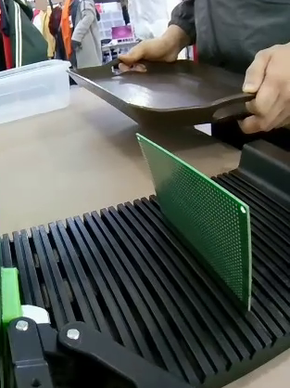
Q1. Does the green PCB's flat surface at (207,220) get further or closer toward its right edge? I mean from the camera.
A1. closer

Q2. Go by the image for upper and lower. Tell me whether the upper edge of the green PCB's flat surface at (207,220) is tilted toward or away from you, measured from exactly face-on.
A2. toward me

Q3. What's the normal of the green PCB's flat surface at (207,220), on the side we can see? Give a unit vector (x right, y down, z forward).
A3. (-0.86, 0.45, -0.23)

